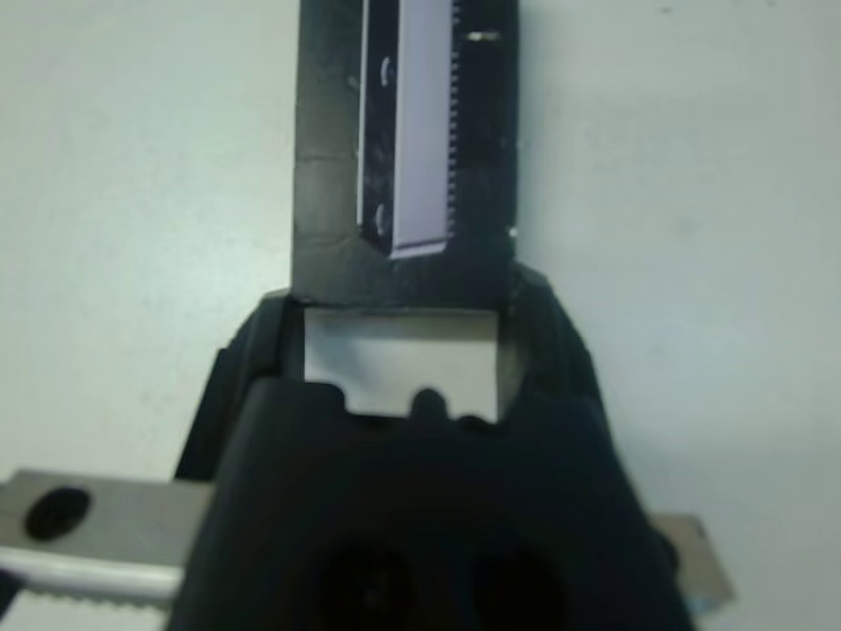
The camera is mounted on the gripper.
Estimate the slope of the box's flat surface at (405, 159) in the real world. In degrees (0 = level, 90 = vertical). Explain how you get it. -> Normal (right, down, forward): x=-0.04, y=-0.07, z=-1.00
Up: x=-0.03, y=-0.15, z=-0.99
Result: 5 degrees
